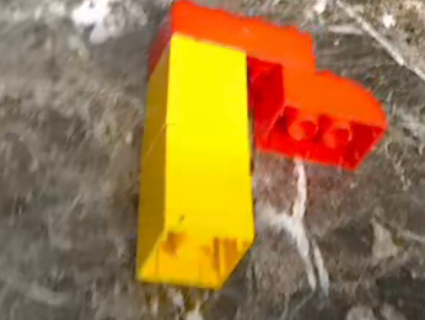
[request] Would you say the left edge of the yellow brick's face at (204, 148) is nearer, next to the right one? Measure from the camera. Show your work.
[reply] Normal (right, down, forward): (0.33, -0.53, -0.78)
Result: yes
